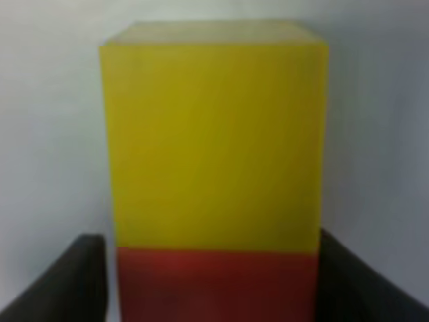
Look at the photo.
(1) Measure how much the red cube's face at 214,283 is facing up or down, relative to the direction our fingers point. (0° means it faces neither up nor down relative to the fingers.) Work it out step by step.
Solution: Normal (right, down, forward): [0.01, 0.49, -0.87]
Fingers: [-0.10, -0.44, 0.89]
Result: down by 3 degrees
